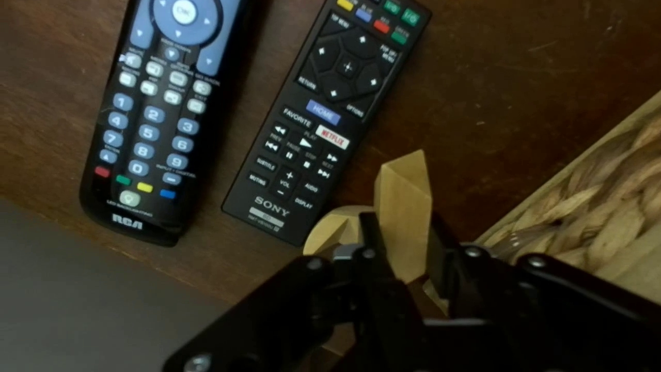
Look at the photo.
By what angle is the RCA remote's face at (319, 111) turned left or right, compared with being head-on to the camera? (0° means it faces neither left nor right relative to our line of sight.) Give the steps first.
Normal (right, down, forward): (0.04, 0.29, -0.96)
Result: Right by 1 degree.
